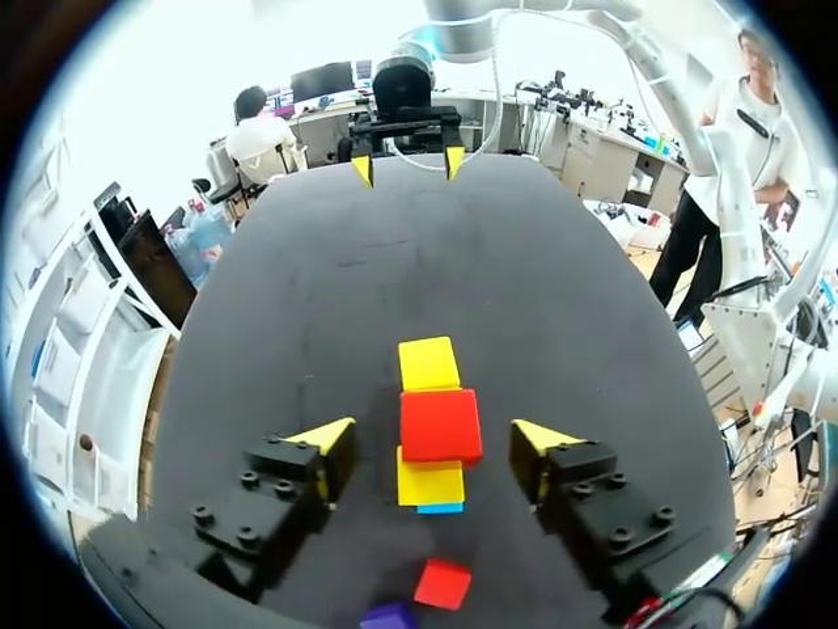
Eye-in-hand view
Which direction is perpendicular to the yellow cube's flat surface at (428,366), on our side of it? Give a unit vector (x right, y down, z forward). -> [-0.05, -0.60, -0.80]
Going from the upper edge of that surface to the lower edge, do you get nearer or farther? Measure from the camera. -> nearer
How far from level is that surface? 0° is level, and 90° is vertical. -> 2 degrees
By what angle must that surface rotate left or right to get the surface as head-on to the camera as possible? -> turn it 1 degree right
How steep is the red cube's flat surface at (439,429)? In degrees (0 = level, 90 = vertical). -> 2 degrees
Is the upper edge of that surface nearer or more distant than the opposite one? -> more distant
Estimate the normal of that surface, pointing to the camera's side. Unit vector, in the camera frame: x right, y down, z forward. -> [-0.04, -0.60, -0.80]
